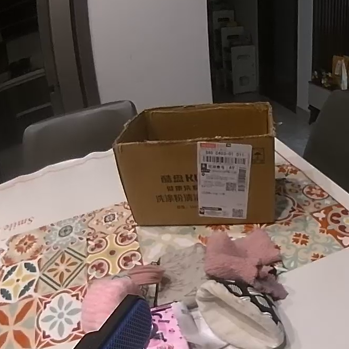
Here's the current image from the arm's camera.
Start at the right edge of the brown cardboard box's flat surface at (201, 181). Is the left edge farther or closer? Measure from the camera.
Farther.

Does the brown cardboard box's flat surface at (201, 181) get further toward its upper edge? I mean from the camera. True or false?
False.

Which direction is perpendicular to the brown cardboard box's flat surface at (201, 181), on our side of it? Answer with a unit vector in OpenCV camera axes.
x=-0.22, y=0.52, z=-0.82

